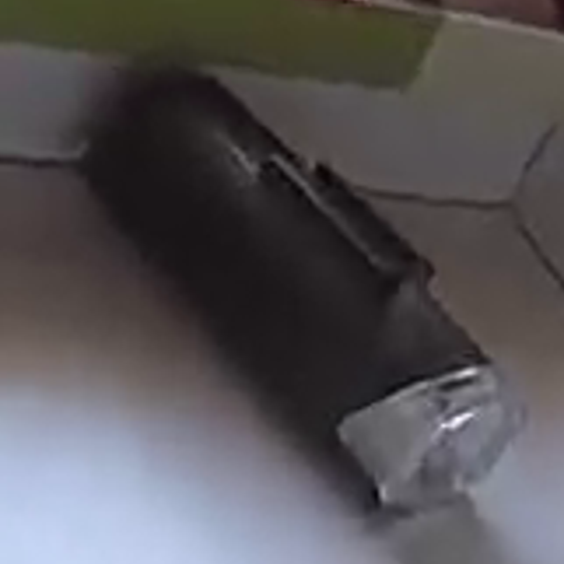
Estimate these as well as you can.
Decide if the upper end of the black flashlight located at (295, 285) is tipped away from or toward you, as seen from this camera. Away.
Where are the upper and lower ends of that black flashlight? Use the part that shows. (103, 92) and (478, 484)
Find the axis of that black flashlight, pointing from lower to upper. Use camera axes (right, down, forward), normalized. [-0.64, -0.65, 0.40]
